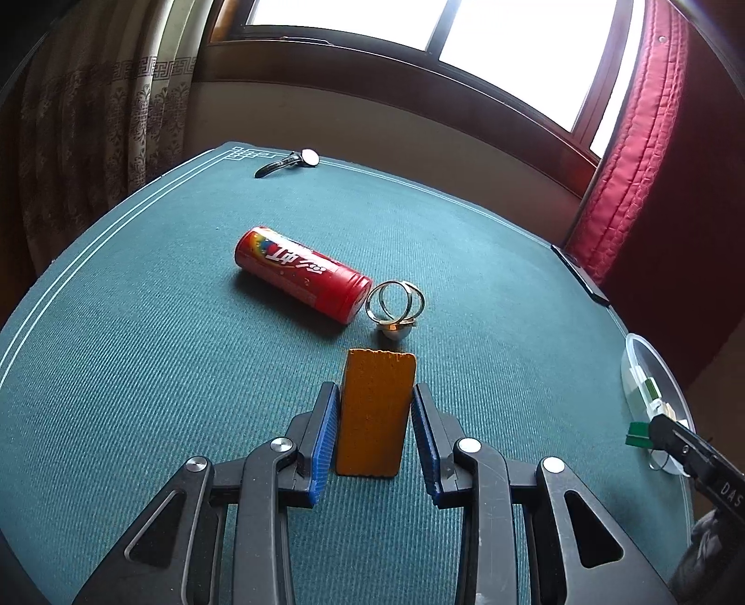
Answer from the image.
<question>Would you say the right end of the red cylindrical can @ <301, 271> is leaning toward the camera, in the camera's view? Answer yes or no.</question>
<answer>yes</answer>
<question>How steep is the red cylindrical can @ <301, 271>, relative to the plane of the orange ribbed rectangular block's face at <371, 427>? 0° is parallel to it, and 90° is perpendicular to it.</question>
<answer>15°</answer>
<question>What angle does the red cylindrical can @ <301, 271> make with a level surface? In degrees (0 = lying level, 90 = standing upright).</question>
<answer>0°</answer>
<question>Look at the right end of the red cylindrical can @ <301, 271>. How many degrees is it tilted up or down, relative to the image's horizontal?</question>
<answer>down by 28°</answer>
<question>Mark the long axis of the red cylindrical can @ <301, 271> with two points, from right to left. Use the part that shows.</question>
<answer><363, 304> and <240, 238></answer>
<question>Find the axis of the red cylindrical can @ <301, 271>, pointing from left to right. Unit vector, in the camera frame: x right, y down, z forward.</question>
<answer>(0.87, 0.47, -0.13)</answer>
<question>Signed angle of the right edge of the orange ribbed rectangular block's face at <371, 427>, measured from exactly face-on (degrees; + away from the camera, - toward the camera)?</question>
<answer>7</answer>
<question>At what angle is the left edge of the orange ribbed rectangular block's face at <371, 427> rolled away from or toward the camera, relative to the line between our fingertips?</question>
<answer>toward the camera by 6°</answer>
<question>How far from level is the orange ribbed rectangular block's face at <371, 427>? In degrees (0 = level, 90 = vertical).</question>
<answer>51°</answer>
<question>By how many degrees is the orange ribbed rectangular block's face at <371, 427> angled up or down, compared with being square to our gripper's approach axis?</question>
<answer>up by 9°</answer>
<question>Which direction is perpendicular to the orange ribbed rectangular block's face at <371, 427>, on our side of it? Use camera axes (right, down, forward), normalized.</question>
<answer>(0.12, 0.06, -0.99)</answer>
